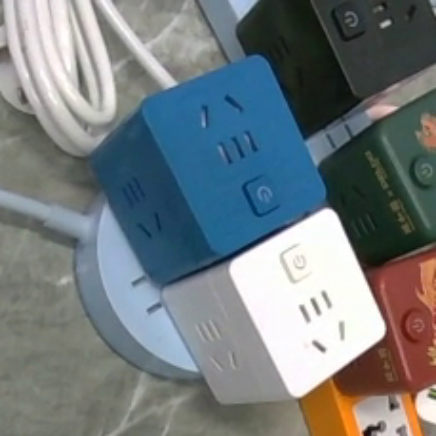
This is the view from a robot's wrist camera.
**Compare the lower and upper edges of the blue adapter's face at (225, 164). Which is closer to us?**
Lower.

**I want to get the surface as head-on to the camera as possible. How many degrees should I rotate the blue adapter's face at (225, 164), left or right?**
Turn it left by 28 deg.

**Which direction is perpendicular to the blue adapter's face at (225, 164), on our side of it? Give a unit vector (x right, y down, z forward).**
(0.43, -0.24, -0.87)

